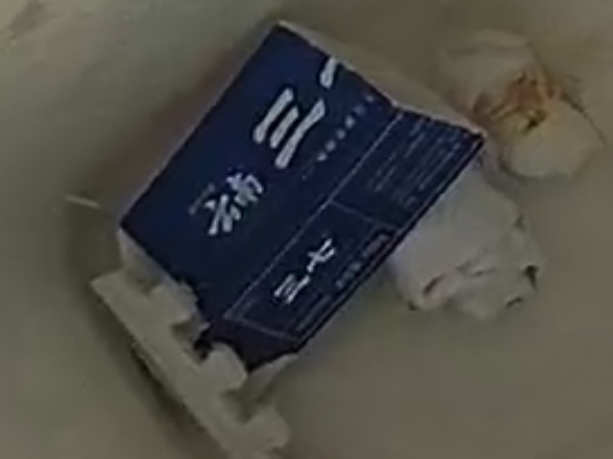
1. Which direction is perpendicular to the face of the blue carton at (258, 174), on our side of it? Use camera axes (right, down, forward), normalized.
x=-0.40, y=0.15, z=-0.90
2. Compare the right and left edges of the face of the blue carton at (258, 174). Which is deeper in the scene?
the left edge
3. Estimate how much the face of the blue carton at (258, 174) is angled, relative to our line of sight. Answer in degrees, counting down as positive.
7
